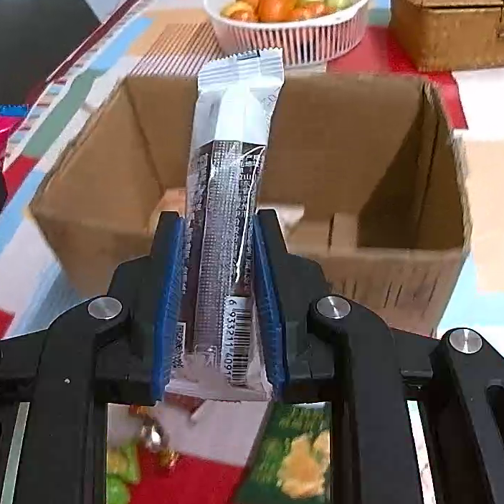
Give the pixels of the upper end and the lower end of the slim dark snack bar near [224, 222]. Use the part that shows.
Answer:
[239, 46] and [207, 396]
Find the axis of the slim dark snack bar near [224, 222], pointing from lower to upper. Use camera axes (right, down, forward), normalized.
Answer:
[0.06, -0.97, 0.24]
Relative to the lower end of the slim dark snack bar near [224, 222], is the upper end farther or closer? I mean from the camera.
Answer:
Farther.
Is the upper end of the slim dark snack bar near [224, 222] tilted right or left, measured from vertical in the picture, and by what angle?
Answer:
Right by 5°.
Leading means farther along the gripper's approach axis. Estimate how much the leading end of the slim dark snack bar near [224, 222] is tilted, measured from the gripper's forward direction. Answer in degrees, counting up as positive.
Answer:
42
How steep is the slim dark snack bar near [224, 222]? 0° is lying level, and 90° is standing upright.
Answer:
21°.
